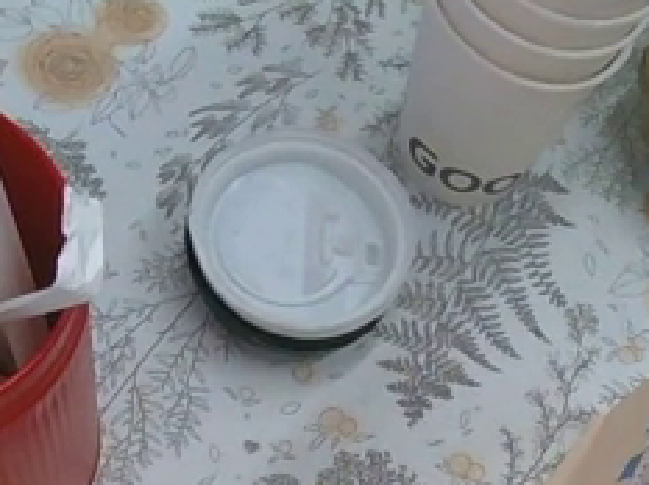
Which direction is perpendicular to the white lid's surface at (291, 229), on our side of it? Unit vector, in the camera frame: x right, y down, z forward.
[0.16, -0.47, -0.87]

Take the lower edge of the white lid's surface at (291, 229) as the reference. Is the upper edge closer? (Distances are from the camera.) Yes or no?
no

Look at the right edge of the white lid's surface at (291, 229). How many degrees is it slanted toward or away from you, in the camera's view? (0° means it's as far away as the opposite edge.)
away by 9 degrees

